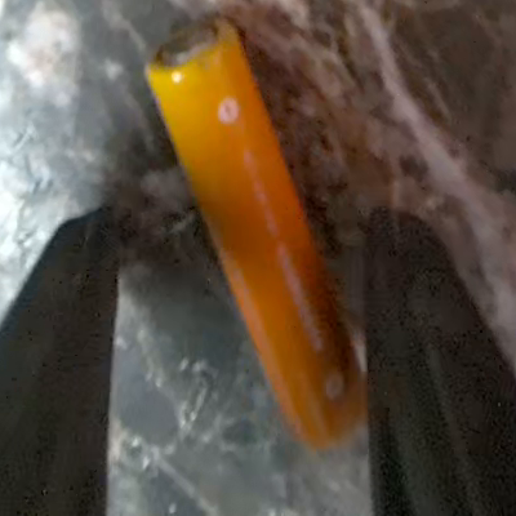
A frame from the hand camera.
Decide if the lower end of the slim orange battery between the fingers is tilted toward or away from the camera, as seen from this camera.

Away from the camera.

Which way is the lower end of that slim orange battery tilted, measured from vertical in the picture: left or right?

Right.

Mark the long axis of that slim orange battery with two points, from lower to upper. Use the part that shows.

column 338, row 438 and column 183, row 30

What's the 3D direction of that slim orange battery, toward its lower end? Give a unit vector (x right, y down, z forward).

x=0.35, y=0.77, z=0.53

